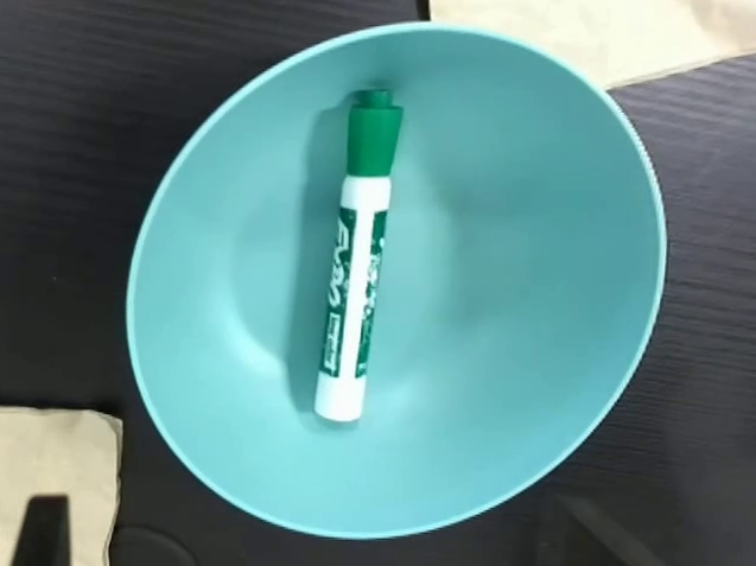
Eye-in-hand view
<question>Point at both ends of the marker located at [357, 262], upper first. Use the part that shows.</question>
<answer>[378, 90] and [337, 421]</answer>
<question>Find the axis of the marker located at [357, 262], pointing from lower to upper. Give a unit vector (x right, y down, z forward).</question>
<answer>x=0.10, y=-0.96, z=-0.25</answer>
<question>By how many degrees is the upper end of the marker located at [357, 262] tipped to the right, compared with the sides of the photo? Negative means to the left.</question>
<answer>7</answer>
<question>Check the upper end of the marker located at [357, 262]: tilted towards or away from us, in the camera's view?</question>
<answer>towards</answer>
